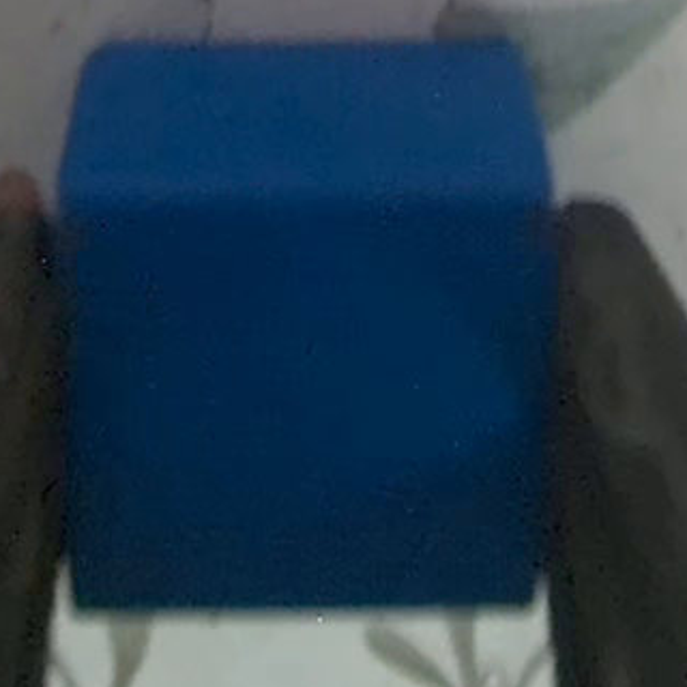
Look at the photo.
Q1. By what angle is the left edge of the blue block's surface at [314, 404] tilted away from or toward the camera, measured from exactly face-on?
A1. toward the camera by 1 degree

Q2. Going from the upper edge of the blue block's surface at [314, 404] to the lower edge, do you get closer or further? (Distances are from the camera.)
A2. further

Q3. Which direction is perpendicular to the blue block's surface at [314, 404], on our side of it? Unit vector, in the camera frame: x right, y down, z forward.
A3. (0.02, 0.62, -0.78)

